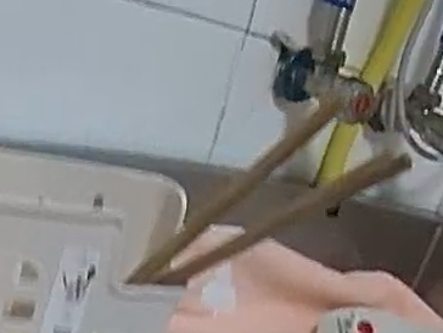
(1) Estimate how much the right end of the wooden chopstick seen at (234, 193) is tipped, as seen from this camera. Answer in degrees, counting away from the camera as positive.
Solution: -24
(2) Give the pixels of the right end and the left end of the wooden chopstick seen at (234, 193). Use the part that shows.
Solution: (337, 102) and (130, 285)
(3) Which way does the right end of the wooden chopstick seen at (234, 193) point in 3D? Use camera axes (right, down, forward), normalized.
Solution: [0.68, -0.63, -0.38]
